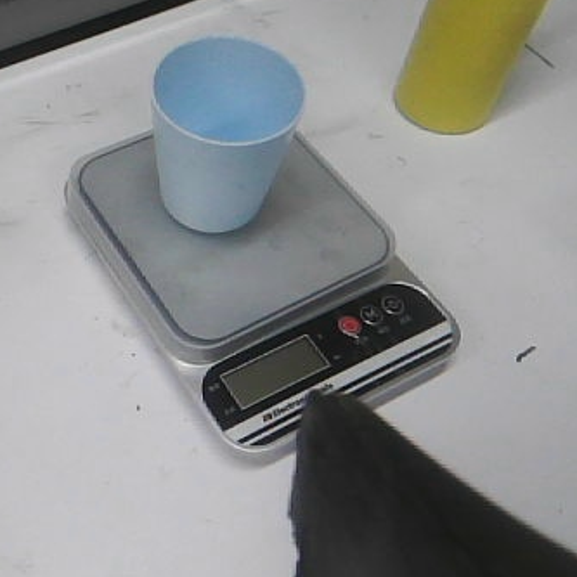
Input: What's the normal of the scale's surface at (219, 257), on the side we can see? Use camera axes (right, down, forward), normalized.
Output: (0.18, -0.57, -0.80)
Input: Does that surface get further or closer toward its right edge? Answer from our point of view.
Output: Further
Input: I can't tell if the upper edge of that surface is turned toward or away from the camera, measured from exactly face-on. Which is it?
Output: Away
